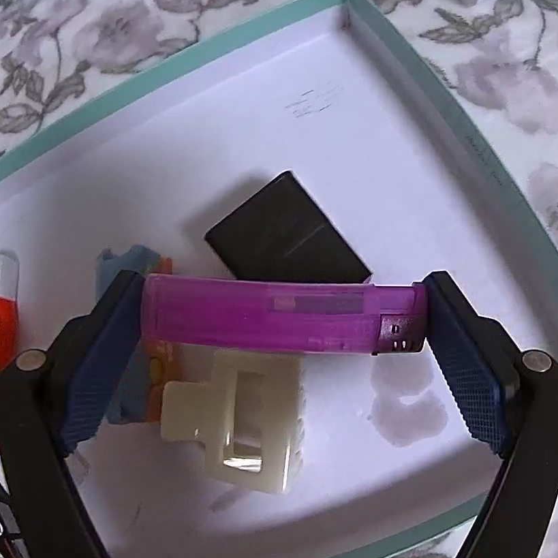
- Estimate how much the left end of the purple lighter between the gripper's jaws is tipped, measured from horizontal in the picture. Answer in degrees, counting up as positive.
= 4
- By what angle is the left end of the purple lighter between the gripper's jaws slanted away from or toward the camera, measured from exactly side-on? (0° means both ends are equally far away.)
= Away by 8 deg
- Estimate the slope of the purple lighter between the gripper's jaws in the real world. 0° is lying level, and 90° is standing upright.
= 3 deg
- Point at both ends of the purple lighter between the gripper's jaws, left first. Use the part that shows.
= (x=141, y=303) and (x=426, y=321)
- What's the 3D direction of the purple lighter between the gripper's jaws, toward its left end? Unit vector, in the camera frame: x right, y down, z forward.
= (-0.99, -0.06, 0.14)
